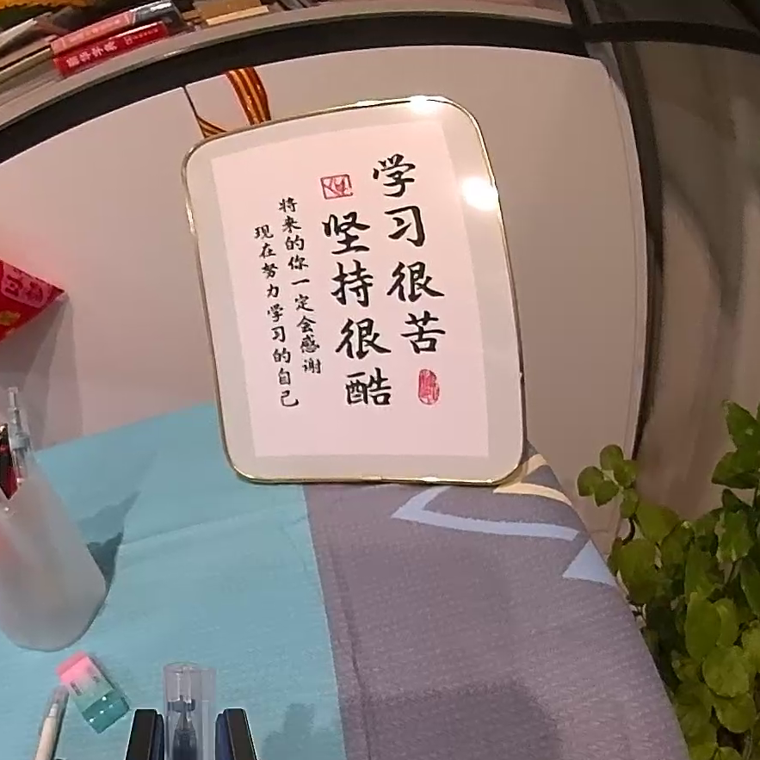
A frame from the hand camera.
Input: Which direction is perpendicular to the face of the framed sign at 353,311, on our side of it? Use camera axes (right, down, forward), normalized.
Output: (-0.15, 0.03, -0.99)
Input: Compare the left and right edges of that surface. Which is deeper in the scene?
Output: left
